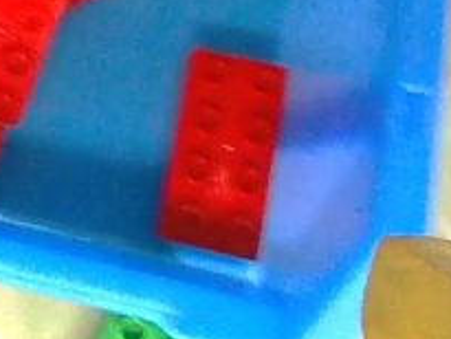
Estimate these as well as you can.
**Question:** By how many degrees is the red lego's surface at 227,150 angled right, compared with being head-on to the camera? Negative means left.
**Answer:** 8

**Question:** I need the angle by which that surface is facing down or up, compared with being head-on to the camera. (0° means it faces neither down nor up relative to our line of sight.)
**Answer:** Up by 6°

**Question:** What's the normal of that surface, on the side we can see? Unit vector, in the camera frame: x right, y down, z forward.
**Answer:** [0.13, -0.08, -0.99]

